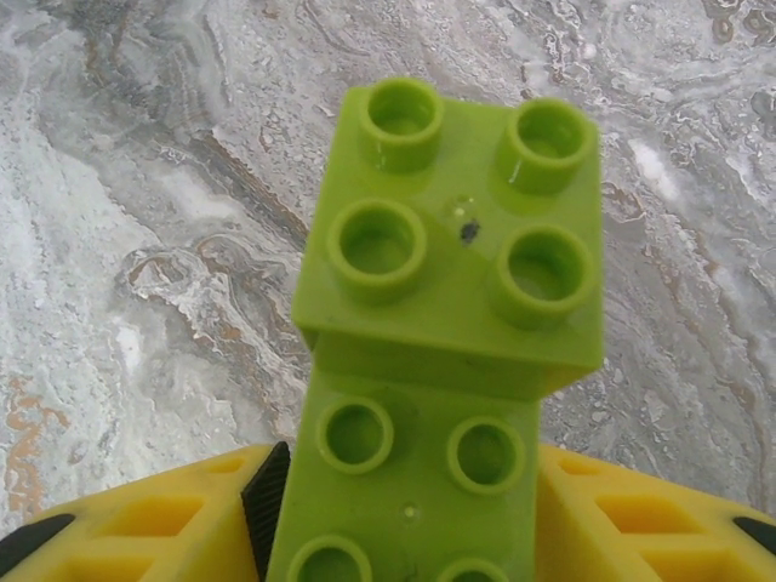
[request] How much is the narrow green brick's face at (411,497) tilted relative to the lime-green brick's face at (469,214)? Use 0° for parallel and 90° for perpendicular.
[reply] 8°.
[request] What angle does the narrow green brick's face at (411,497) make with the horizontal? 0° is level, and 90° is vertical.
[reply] 8°.
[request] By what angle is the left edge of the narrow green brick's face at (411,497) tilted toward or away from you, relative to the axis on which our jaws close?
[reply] Toward me by 2°.
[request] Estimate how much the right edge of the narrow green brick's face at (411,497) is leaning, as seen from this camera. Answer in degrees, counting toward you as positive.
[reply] -3
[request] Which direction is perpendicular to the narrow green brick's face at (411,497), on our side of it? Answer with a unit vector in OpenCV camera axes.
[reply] (0.01, -0.23, -0.97)
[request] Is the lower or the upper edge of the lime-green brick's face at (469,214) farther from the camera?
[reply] The upper edge.
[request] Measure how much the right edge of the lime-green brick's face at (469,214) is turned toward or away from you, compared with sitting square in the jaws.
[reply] Away from me by 3°.
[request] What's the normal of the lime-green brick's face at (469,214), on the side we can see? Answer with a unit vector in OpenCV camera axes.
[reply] (0.02, -0.36, -0.93)
